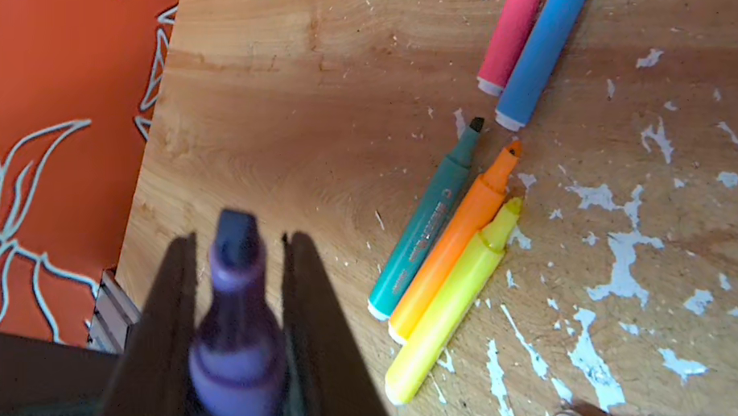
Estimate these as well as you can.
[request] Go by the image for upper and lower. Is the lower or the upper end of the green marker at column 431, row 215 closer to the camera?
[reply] upper
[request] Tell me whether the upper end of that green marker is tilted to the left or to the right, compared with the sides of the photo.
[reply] right
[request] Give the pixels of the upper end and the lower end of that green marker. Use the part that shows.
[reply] column 483, row 118 and column 375, row 317
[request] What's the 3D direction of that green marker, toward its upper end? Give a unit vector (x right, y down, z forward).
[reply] [0.49, -0.78, -0.39]
